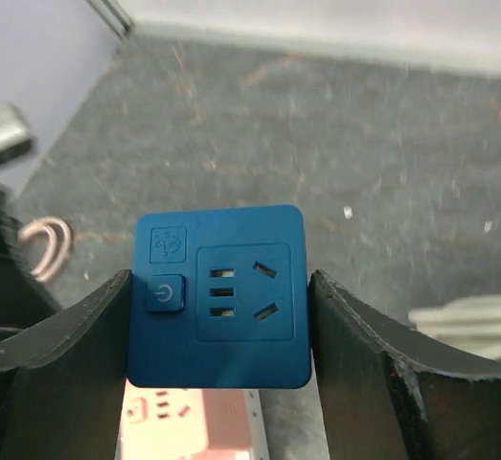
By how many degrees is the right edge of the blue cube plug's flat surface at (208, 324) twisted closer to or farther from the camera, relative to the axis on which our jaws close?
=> 8° closer
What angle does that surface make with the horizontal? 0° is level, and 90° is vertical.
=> 24°
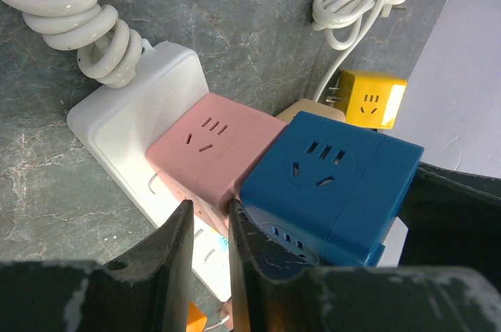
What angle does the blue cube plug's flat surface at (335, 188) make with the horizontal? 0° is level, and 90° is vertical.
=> 88°
